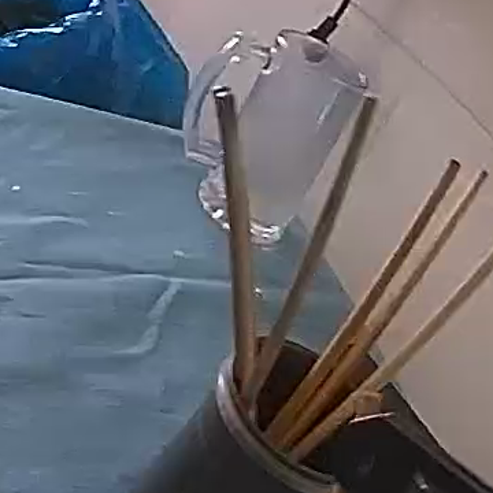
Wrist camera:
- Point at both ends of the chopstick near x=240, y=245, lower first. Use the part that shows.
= x=246, y=404 and x=224, y=86
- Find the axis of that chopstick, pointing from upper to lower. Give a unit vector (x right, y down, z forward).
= (0.07, 0.94, 0.34)
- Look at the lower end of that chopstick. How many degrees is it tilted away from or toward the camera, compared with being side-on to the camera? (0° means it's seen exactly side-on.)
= 20° away
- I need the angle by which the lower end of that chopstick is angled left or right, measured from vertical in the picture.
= 4° right
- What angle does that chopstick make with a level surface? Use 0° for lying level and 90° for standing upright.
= 54°
